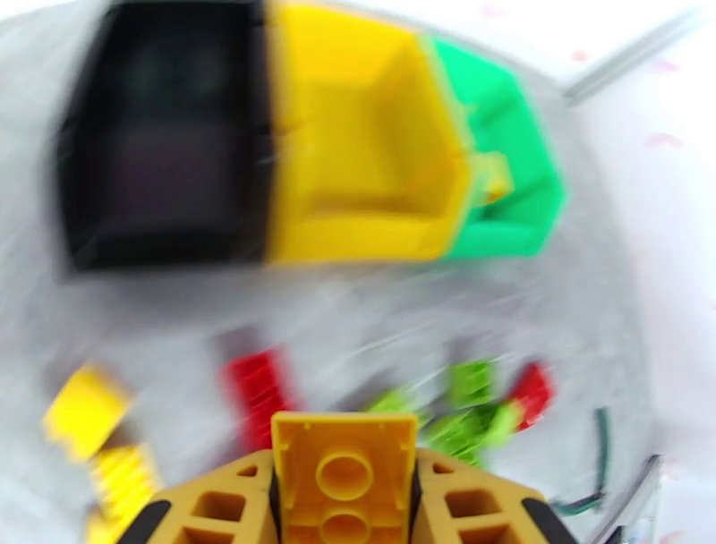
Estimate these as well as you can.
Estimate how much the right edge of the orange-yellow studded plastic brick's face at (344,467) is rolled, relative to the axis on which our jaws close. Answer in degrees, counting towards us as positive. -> 1
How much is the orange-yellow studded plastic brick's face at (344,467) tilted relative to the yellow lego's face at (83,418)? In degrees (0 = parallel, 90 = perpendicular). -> 25 deg
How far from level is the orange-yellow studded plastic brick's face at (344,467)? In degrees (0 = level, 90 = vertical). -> 26 deg
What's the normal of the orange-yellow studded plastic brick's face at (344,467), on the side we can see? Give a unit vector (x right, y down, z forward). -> x=0.01, y=-0.25, z=-0.97
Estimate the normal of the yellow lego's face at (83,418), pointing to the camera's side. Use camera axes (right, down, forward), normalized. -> x=0.43, y=-0.25, z=-0.87
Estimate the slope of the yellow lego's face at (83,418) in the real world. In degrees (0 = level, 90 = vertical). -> 1 deg
